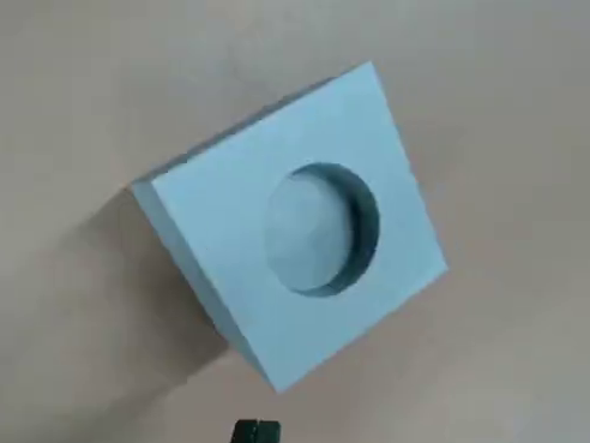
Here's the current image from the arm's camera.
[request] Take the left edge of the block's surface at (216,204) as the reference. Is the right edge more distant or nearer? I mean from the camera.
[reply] more distant
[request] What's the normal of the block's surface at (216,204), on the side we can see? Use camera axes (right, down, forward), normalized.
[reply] [0.39, 0.04, -0.92]
